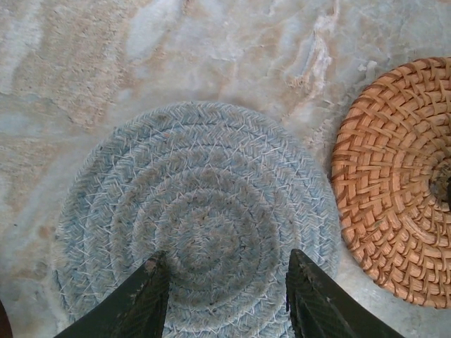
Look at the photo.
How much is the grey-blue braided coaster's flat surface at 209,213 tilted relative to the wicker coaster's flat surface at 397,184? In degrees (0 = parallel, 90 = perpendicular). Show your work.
Normal (right, down, forward): x=0.15, y=-0.02, z=-0.99
Other normal: x=0.16, y=-0.01, z=-0.99
Result: 0°
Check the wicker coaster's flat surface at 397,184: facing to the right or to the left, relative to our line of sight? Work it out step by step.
Normal (right, down, forward): x=0.16, y=-0.01, z=-0.99
Result: Right
